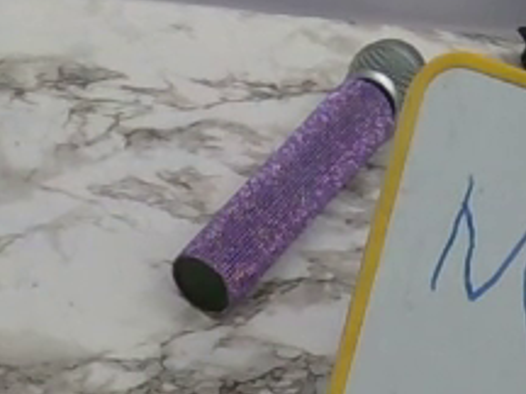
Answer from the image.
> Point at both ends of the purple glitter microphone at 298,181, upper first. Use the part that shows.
414,48 and 192,303
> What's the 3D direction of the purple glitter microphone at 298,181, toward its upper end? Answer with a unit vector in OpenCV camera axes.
(0.49, -0.52, 0.70)
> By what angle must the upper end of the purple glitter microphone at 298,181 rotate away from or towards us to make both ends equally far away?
Turn it 48° towards us
